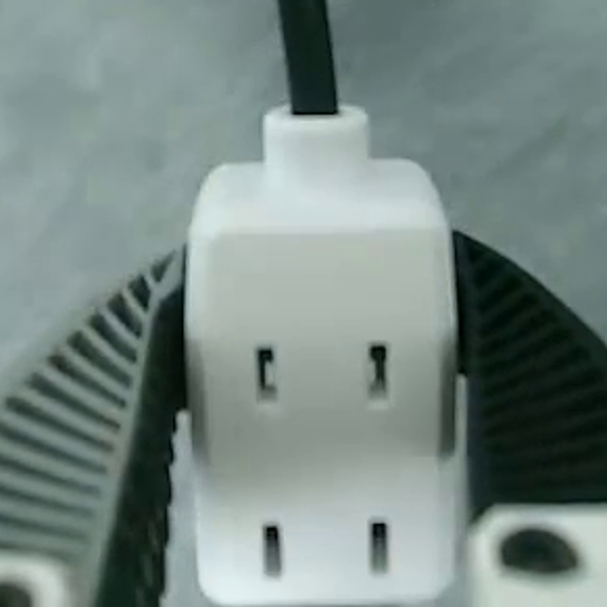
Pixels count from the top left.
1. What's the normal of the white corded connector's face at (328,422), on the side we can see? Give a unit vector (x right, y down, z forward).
[-0.03, 0.33, -0.94]
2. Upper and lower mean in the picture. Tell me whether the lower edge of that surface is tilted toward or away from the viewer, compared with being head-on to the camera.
Away from the viewer
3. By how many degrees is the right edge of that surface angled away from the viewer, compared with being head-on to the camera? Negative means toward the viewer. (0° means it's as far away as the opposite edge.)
0
